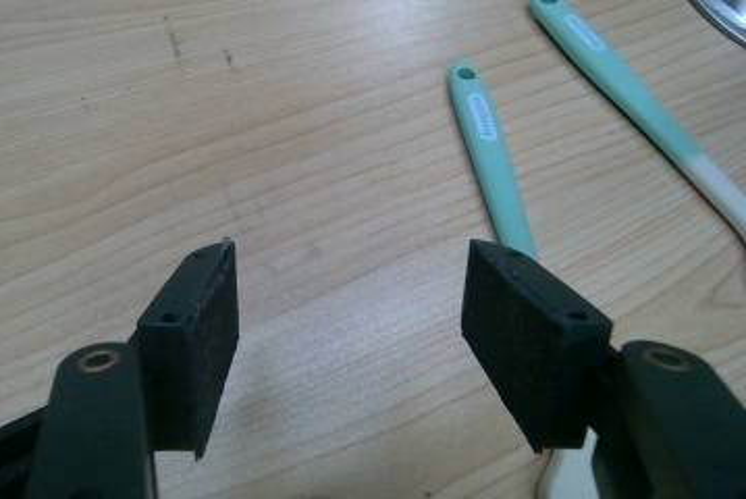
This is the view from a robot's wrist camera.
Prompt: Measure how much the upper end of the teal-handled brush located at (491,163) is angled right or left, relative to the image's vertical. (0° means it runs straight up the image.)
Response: Left by 18°

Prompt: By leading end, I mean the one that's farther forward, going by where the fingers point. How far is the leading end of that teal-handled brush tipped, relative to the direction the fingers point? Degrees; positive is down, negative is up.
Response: -48

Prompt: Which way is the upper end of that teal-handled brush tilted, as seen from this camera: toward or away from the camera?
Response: Away

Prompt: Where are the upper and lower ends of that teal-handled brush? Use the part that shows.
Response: (459,62) and (522,262)

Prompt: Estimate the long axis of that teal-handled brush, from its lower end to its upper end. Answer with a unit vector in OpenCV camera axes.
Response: x=-0.15, y=-0.90, z=0.40

